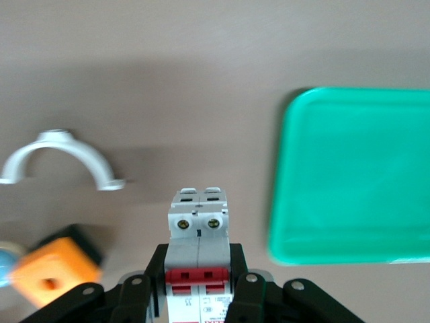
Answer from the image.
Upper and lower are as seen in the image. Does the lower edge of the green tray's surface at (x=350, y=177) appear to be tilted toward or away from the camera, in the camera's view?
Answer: away
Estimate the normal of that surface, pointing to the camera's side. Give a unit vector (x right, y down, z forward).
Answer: x=0.05, y=0.37, z=-0.93
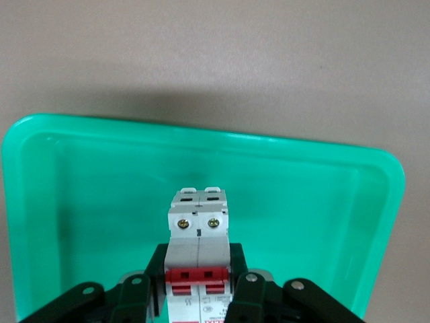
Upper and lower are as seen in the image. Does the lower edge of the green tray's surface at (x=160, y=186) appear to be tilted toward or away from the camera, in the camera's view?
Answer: away
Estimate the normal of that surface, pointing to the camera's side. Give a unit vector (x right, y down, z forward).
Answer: x=0.04, y=0.26, z=-0.96
